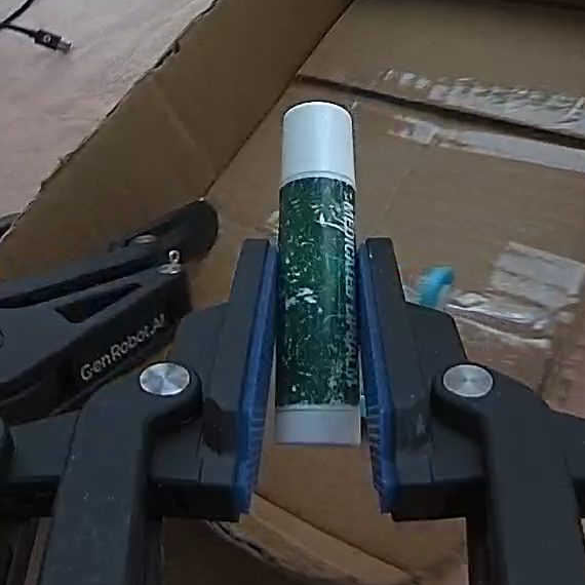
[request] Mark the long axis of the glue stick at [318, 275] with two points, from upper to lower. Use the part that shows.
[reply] [319, 100] and [316, 447]
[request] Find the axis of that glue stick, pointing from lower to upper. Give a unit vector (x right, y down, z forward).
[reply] x=0.03, y=-0.95, z=0.32
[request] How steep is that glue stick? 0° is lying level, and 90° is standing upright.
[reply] 9°
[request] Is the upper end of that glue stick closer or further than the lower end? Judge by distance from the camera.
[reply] further
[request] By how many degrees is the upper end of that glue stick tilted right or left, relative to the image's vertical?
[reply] 0°
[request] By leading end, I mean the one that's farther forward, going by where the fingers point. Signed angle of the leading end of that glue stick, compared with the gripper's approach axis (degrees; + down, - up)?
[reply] -38
